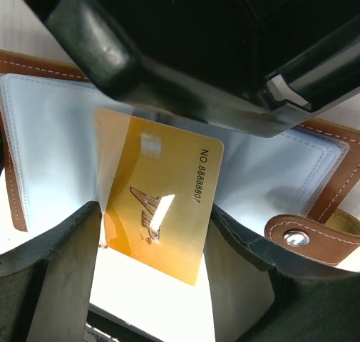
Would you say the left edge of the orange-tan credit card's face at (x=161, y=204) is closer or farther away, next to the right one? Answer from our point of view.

Farther away

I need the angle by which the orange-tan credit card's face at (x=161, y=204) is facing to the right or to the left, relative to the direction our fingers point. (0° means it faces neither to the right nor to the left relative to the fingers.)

To the left by 24 deg

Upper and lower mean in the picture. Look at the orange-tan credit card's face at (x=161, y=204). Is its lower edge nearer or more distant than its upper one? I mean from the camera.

More distant

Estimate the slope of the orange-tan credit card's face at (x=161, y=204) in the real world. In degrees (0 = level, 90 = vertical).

10 deg

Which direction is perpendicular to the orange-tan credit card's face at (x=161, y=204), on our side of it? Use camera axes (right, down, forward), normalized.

(-0.30, 0.43, -0.85)

